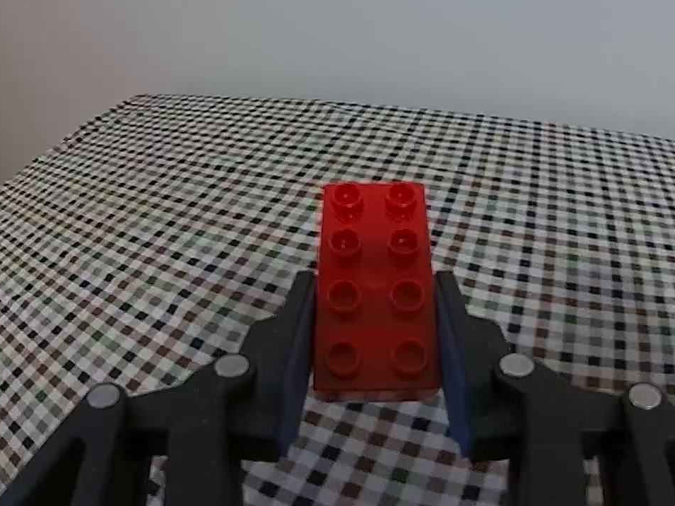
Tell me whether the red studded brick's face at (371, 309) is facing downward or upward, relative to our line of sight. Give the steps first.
Normal (right, down, forward): (-0.12, -0.50, -0.86)
Result: up

